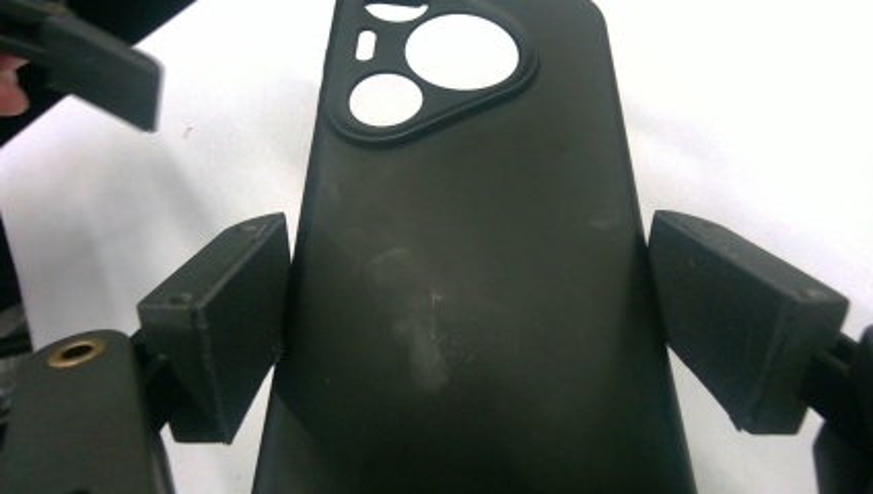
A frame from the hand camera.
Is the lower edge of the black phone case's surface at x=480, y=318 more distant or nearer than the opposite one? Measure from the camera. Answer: Nearer
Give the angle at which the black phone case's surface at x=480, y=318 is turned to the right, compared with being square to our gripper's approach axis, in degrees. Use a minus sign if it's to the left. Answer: -2
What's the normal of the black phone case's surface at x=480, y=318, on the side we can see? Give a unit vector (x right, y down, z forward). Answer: [-0.02, -0.35, -0.94]
